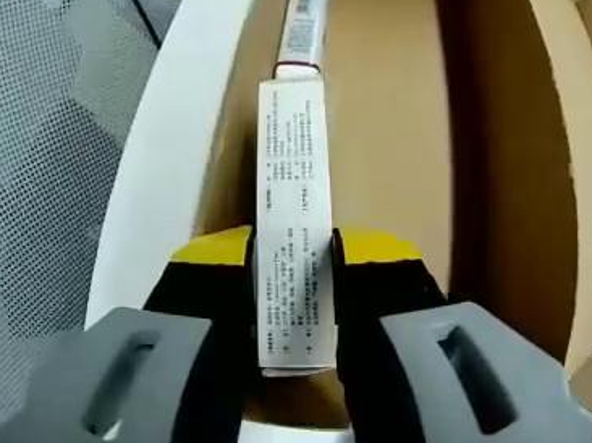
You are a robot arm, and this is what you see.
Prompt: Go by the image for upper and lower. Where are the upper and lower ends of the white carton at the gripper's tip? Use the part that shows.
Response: (x=290, y=78) and (x=298, y=375)

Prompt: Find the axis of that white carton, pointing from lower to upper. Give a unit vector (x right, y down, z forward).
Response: (-0.03, -0.99, 0.17)

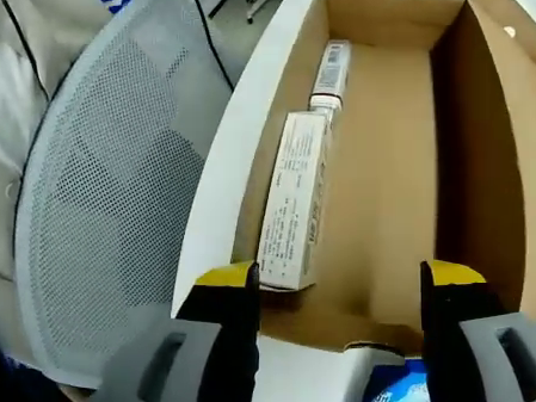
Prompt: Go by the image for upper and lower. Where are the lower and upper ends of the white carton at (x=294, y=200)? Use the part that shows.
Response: (x=282, y=289) and (x=310, y=111)

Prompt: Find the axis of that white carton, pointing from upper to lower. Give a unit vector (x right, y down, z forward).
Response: (-0.19, 0.97, -0.18)

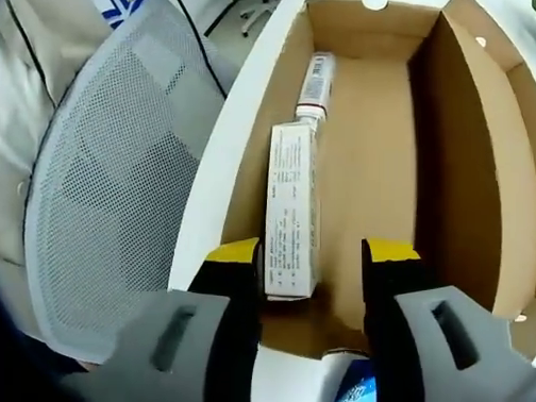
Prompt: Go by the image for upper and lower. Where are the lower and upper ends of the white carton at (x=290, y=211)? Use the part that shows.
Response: (x=287, y=299) and (x=295, y=122)

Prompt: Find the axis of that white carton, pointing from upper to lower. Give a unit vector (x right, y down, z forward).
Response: (-0.09, 0.98, -0.20)

